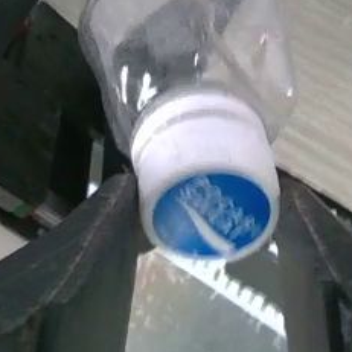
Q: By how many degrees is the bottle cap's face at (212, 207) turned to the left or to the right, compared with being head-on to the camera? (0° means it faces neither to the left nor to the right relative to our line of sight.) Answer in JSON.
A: {"direction": "left", "degrees": 3}
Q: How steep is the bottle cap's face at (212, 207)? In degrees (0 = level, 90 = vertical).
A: 28°
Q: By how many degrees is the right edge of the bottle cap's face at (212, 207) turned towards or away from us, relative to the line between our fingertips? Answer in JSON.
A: {"direction": "towards", "degrees": 2}
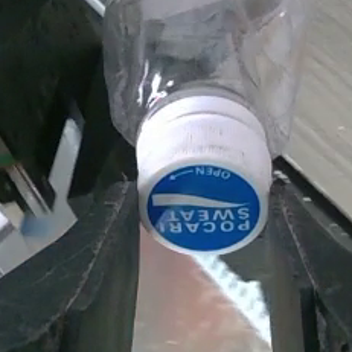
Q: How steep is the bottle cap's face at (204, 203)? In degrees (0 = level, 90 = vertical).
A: 48°
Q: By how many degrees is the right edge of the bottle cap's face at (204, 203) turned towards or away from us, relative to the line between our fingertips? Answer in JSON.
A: {"direction": "away", "degrees": 1}
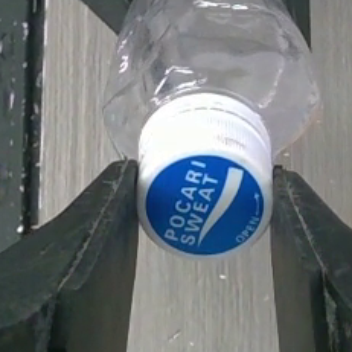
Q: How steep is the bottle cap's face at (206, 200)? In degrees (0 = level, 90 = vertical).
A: 30°
